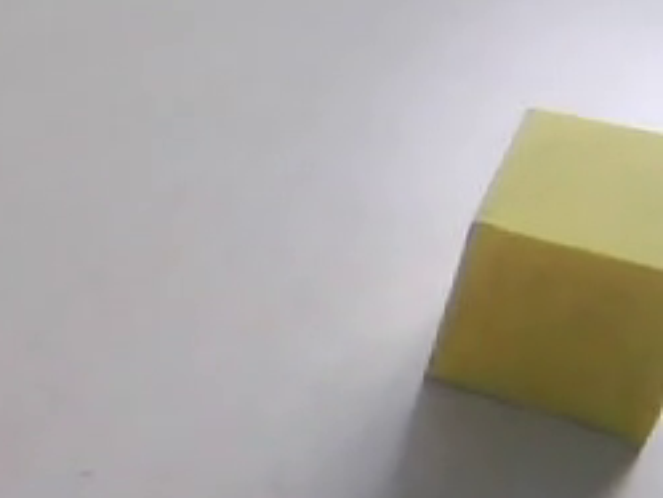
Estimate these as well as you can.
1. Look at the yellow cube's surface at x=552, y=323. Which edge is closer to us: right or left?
The right edge
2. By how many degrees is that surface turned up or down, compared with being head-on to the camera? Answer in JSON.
{"direction": "down", "degrees": 33}
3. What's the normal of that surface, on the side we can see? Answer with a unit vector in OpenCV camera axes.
[-0.32, 0.50, -0.81]
